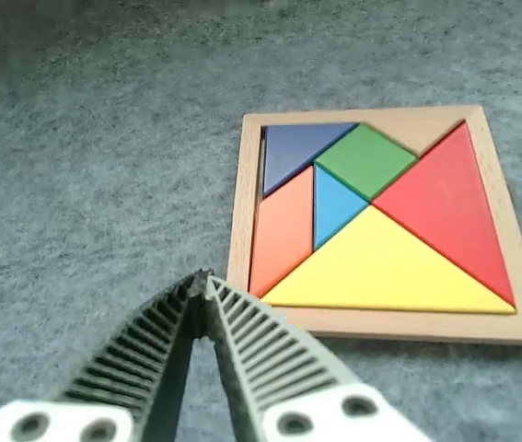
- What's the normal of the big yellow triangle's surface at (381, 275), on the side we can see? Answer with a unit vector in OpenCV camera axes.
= [-0.10, -0.53, -0.84]
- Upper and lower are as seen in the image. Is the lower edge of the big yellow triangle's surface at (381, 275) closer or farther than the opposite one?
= closer
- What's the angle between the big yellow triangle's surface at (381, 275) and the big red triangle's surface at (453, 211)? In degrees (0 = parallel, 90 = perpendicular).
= 2°
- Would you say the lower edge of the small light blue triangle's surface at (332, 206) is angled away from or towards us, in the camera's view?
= towards
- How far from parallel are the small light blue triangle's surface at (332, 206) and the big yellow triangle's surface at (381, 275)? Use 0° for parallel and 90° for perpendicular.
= 1°
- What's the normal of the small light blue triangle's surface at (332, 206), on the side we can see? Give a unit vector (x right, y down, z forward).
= [-0.11, -0.53, -0.84]
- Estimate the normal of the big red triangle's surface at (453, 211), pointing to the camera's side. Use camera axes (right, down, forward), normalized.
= [-0.07, -0.53, -0.85]
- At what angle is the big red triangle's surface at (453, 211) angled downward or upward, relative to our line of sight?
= up by 35°
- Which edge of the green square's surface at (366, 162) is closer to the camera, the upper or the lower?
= lower
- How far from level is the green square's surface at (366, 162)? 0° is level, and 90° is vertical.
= 2°
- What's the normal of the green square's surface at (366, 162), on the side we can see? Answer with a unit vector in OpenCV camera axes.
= [-0.10, -0.56, -0.82]
